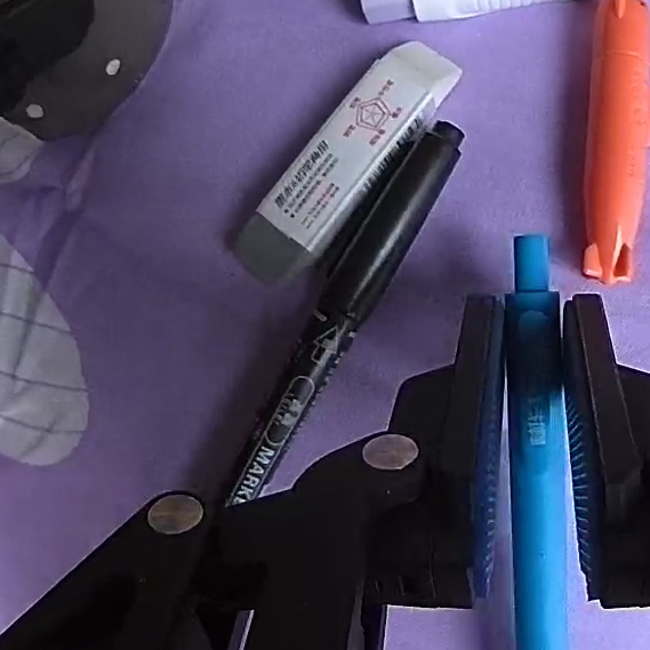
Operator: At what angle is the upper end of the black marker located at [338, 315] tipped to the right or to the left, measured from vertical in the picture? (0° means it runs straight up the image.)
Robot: 29° to the right
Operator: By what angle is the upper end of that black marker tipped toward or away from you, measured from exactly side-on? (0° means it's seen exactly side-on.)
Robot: 4° toward me
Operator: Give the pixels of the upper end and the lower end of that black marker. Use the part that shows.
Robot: [448, 122] and [235, 508]
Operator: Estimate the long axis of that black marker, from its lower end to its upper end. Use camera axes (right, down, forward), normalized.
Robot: x=0.49, y=-0.87, z=-0.08
